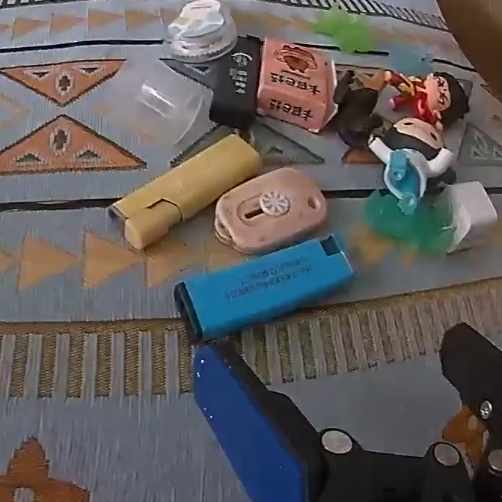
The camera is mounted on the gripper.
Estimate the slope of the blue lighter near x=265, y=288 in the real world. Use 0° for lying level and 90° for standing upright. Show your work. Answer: Ends: left x=179, y=317; right x=349, y=255
Axis, right to left (right, down, forward): x=-0.85, y=0.25, z=-0.45
Up: x=0.28, y=-0.52, z=-0.81
Result: 0 degrees
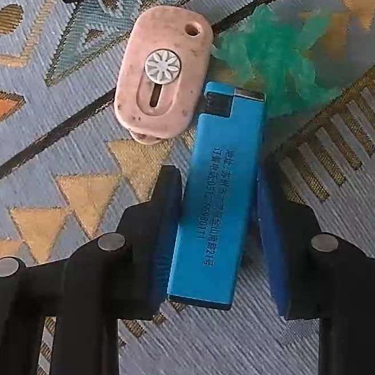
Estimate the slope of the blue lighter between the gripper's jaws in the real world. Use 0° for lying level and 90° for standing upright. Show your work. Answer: Ends: upper x=238, y=86; lower x=198, y=306
Axis, lower to upper (right, down, forward): x=0.20, y=-0.97, z=0.13
Up: x=0.03, y=-0.04, z=-1.00
Result: 5 degrees
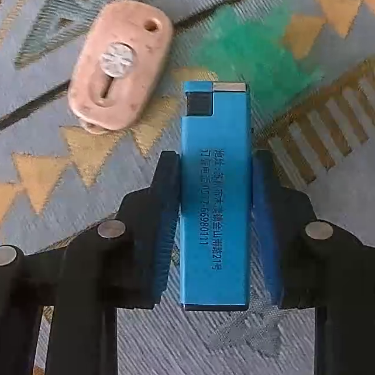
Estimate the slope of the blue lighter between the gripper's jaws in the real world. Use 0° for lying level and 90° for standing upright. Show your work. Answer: Ends: lower x=216, y=310; upper x=214, y=81
Axis, upper to lower (right, down, forward): x=-0.01, y=1.00, z=-0.04
Up: x=0.01, y=-0.01, z=-1.00
Result: 2 degrees
